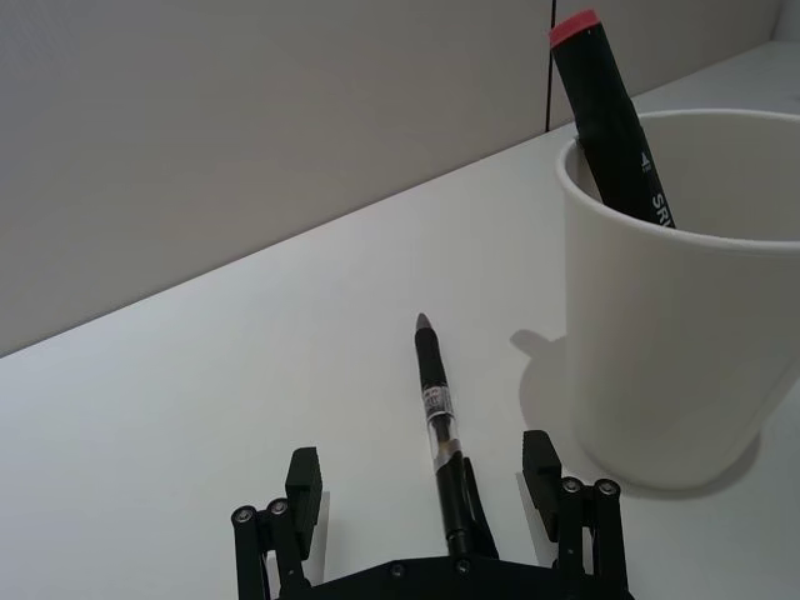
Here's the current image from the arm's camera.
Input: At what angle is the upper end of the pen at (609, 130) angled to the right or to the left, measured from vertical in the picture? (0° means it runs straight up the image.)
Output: left by 21°
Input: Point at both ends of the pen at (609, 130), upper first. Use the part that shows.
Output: (567, 19) and (649, 235)
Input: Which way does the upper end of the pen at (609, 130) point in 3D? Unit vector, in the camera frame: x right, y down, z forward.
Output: (-0.44, -0.87, -0.22)
